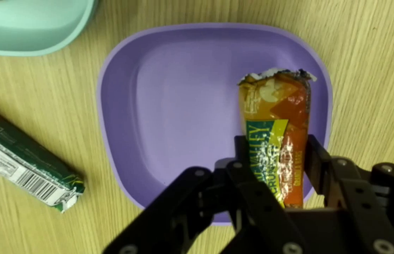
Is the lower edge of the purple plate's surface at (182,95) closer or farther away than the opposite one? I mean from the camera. Farther away.
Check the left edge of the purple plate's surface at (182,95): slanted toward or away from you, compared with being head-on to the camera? Away.
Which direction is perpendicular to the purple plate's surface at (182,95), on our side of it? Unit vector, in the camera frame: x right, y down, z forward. [-0.14, 0.43, -0.89]
